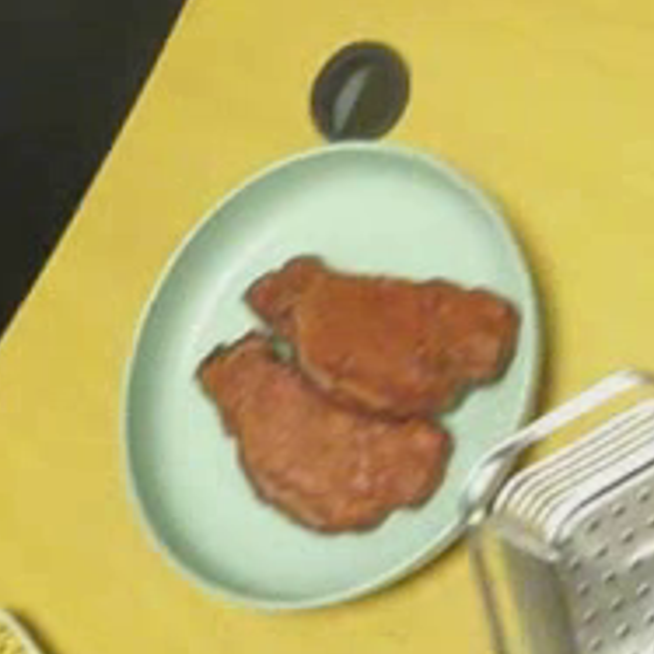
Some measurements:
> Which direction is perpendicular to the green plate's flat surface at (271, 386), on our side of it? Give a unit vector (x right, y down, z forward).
x=-0.55, y=-0.25, z=-0.80
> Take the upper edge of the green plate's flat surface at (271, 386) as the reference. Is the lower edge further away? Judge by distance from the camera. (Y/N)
N
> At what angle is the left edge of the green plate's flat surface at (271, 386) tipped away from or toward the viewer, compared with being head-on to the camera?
37° away
